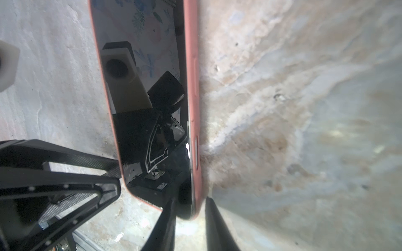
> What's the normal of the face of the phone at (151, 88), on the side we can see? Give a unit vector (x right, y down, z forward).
x=-0.31, y=0.23, z=-0.92
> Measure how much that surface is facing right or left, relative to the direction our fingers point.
23 degrees left
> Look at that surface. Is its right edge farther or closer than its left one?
closer
